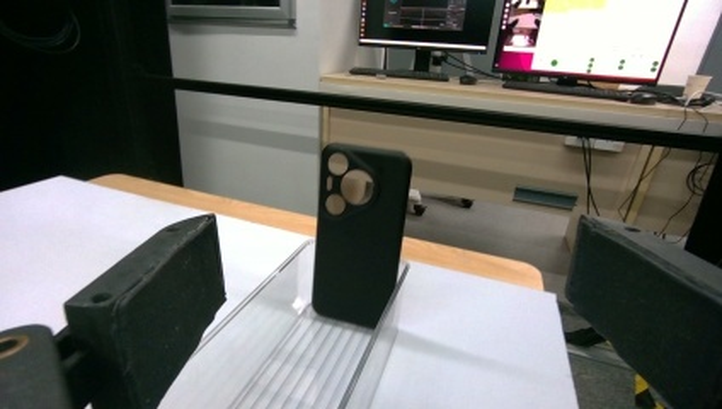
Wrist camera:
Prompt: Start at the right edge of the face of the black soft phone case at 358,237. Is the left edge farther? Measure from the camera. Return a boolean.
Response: true

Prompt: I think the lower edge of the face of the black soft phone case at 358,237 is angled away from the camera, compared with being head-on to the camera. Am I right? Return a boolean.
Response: true

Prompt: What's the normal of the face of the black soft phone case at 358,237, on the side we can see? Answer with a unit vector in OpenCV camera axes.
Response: (-0.26, 0.25, -0.93)

